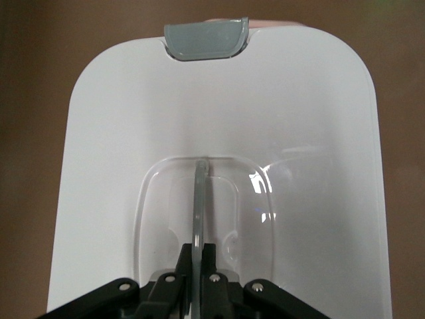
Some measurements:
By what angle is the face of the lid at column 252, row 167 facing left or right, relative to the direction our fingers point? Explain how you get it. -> Normal (right, down, forward): [-0.15, -0.14, -0.98]
Fingers: [0.01, -0.08, 1.00]
Result: Left by 8°
